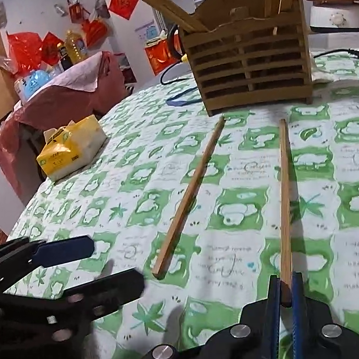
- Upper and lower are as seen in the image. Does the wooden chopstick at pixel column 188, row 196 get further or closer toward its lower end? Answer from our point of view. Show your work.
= Ends: lower column 158, row 279; upper column 226, row 117
Axis, upper to lower (right, down, forward): (-0.34, 0.67, -0.67)
Result: closer
